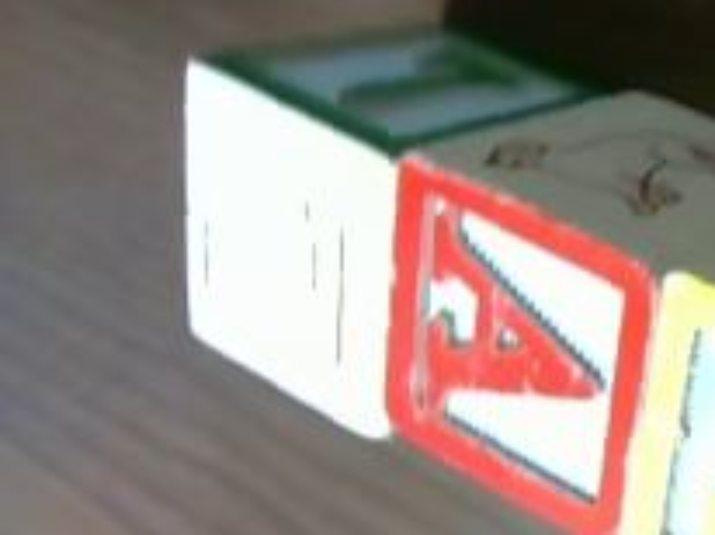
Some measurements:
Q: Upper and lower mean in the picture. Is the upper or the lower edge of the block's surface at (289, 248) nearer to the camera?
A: The upper edge
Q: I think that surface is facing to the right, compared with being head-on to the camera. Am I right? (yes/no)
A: No
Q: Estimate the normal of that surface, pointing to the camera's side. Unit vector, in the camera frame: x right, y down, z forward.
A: [-0.80, 0.22, -0.56]
